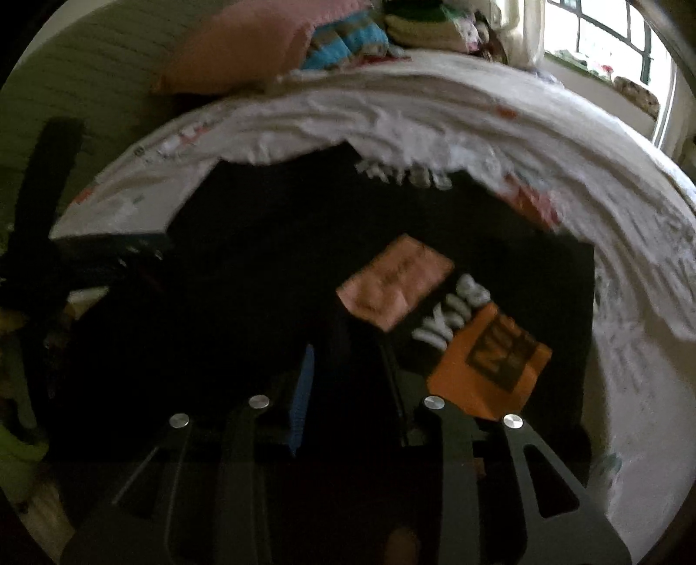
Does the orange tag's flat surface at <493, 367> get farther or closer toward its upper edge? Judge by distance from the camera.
Farther.
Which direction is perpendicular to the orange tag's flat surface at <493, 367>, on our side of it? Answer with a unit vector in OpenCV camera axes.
[-0.10, -0.58, -0.81]
